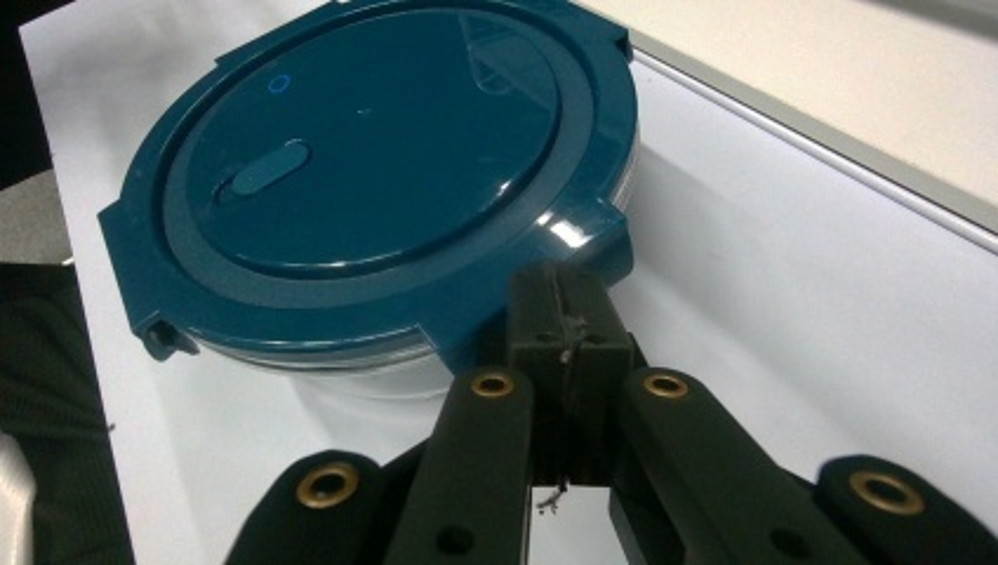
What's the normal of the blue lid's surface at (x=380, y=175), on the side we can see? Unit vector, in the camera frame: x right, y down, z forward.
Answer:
x=-0.15, y=-0.53, z=-0.84
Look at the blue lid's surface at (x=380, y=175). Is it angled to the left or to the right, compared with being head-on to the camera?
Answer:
left
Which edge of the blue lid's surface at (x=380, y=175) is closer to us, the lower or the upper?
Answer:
lower
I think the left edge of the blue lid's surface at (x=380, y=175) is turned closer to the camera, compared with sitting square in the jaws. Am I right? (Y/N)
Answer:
N
